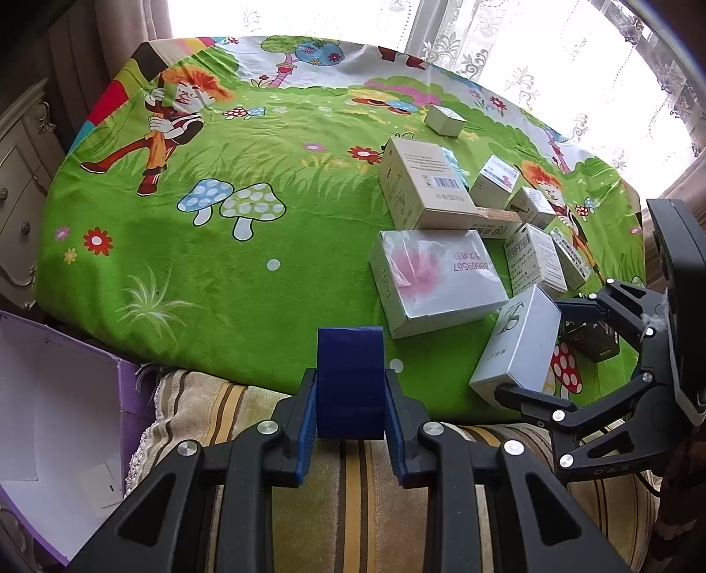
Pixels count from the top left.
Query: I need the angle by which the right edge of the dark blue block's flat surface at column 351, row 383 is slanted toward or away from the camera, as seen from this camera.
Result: 1° toward
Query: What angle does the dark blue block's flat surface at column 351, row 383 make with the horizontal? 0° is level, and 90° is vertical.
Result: 15°
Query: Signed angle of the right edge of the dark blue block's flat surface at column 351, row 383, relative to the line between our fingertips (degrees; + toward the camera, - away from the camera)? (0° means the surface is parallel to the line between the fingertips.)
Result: 2
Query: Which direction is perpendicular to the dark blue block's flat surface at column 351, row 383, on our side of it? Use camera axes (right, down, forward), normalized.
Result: x=-0.01, y=-0.30, z=-0.95
